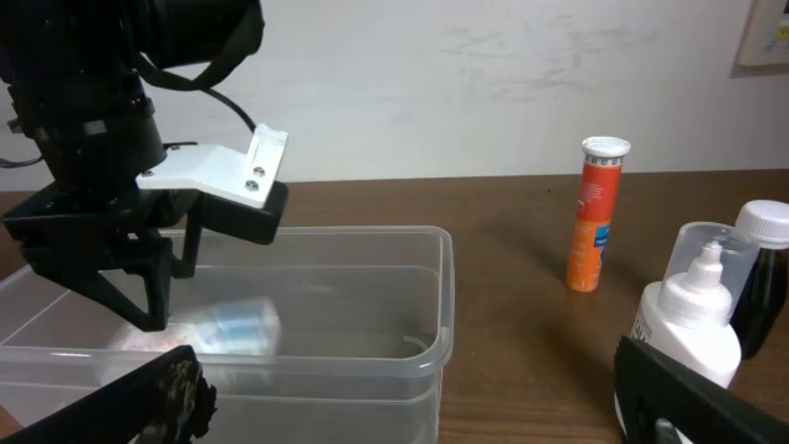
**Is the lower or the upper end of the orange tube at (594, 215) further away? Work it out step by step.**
Ends: upper (607, 137); lower (580, 291)
Axis, lower to upper (right, down, forward): (-0.11, -0.84, -0.53)
Result: lower

